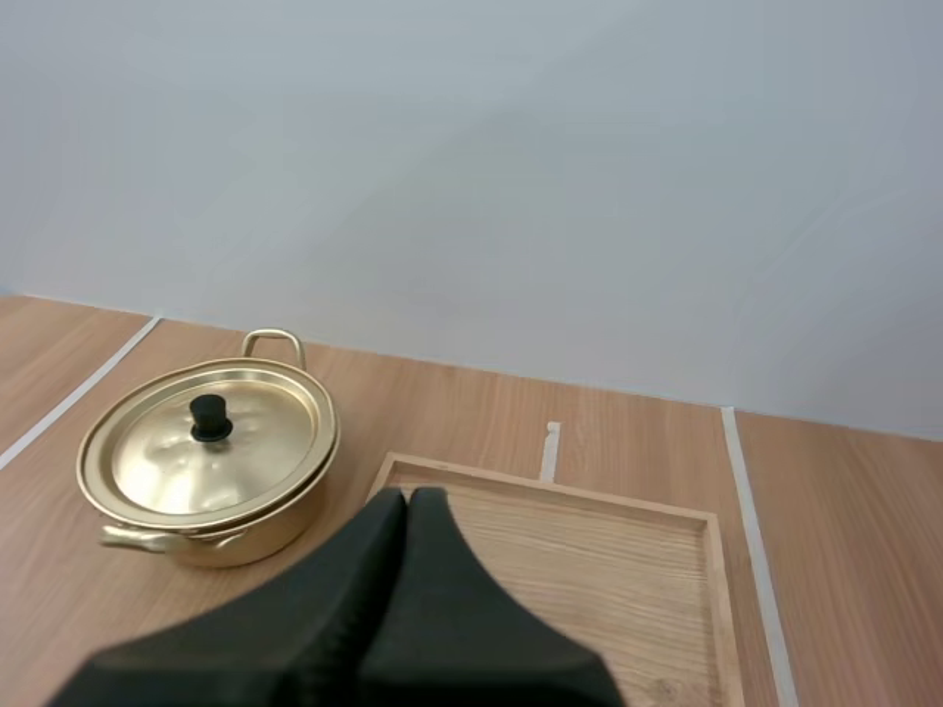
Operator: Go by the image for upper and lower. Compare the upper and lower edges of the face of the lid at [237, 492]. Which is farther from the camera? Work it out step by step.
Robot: Normal (right, down, forward): x=0.04, y=-0.81, z=-0.58
Result: Upper
